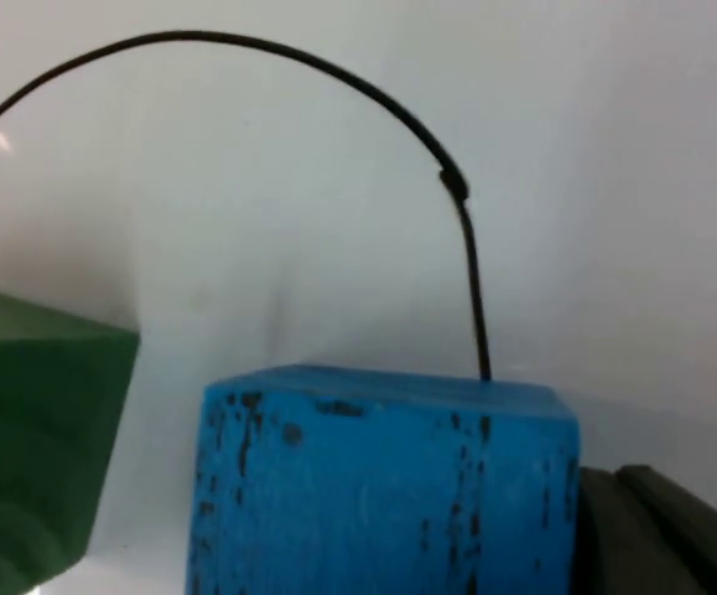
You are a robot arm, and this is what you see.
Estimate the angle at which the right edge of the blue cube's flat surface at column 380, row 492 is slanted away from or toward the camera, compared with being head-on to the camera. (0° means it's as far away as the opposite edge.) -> Toward the camera by 7°.
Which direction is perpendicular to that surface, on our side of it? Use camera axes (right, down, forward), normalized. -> [-0.14, -0.12, -0.98]
